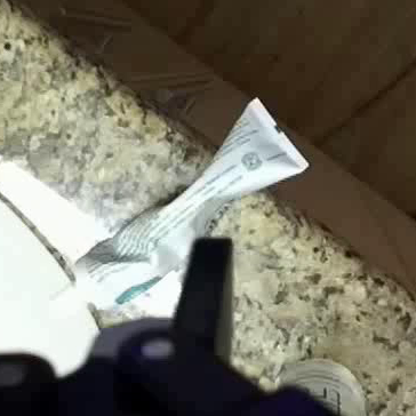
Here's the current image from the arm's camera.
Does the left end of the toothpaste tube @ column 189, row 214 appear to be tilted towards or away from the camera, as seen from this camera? away
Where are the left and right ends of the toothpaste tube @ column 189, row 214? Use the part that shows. column 91, row 301 and column 284, row 130
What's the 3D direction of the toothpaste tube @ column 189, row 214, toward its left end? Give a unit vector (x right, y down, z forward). (-0.71, 0.63, 0.32)
